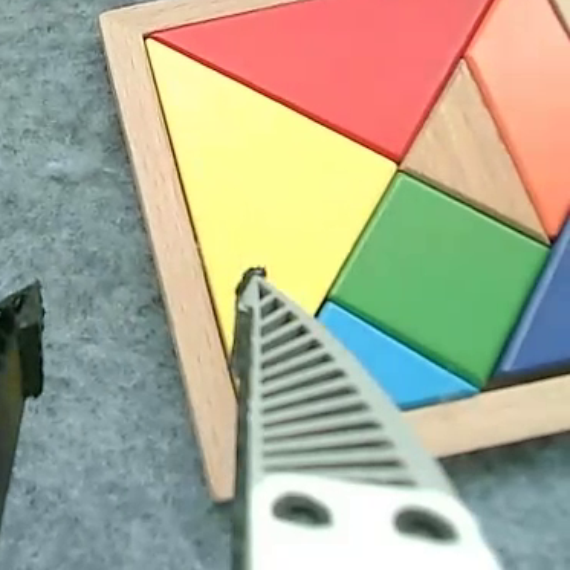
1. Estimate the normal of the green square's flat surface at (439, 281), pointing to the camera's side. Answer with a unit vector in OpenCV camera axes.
[0.16, -0.24, -0.96]
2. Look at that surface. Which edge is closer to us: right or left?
left
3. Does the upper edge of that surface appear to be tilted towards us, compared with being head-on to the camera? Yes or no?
no
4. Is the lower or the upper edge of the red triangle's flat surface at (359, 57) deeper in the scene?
upper
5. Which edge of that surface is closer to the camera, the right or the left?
left
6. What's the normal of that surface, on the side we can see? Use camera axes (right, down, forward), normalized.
[0.15, -0.26, -0.95]
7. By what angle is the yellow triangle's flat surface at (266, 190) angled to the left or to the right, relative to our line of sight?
7° right
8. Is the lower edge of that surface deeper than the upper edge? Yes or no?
no
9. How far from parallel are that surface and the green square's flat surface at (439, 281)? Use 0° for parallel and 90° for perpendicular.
1°
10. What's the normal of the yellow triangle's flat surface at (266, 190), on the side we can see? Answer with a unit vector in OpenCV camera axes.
[0.14, -0.25, -0.96]
